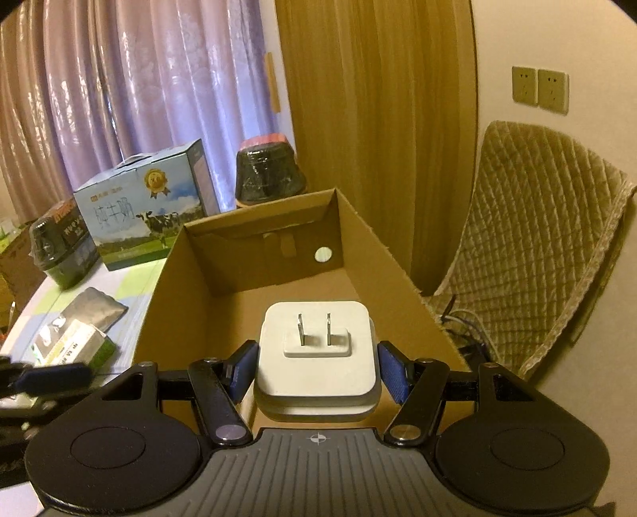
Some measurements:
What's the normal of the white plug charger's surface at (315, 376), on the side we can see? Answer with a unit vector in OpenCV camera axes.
x=-0.03, y=-0.79, z=-0.62

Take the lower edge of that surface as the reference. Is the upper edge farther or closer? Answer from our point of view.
Farther.

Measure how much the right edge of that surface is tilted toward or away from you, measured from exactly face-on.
Toward by 2 degrees.

